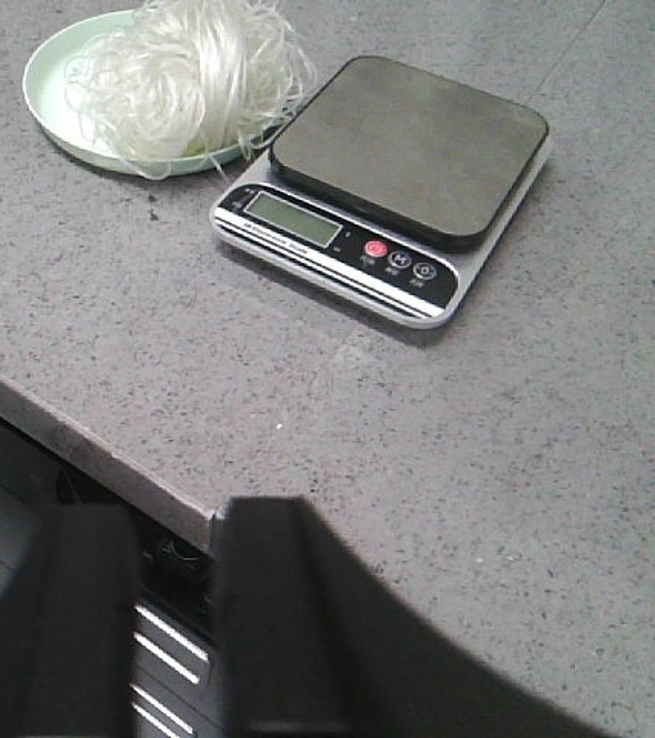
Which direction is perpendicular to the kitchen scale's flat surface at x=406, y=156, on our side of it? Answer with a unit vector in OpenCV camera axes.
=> [0.19, -0.58, -0.79]
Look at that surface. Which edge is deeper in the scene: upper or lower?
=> The upper edge.
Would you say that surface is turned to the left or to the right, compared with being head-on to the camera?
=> To the right.
